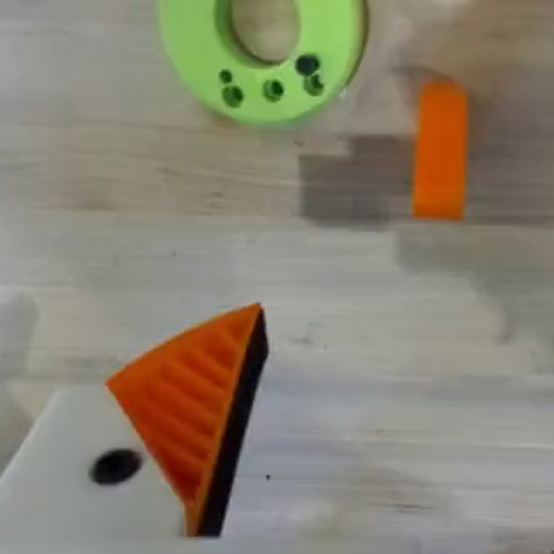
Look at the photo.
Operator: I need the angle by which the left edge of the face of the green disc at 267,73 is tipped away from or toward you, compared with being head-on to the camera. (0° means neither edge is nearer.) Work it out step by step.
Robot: Normal (right, down, forward): x=-0.24, y=0.40, z=-0.88
Result: away by 15°
